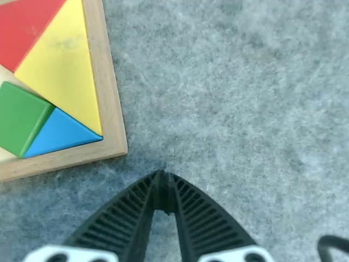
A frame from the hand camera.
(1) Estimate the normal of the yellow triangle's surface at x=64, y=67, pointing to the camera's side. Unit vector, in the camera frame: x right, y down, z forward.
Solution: [-0.15, -0.15, -0.98]
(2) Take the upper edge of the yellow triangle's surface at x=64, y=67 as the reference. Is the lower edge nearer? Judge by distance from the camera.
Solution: Yep.
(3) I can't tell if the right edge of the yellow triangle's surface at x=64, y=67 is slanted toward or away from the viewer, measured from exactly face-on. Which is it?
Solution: Toward the viewer.
